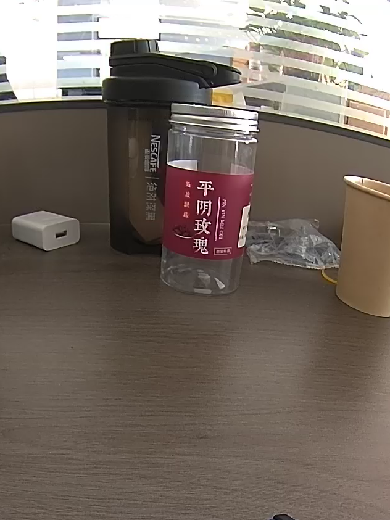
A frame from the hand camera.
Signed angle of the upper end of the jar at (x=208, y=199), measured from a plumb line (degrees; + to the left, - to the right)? -1
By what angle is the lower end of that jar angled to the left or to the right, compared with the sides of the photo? Left by 6 degrees.
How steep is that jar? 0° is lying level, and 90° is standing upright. 84 degrees.
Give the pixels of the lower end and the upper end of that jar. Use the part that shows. (x=198, y=294) and (x=216, y=105)
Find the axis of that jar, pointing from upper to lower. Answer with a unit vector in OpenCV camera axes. (-0.11, 0.97, 0.24)
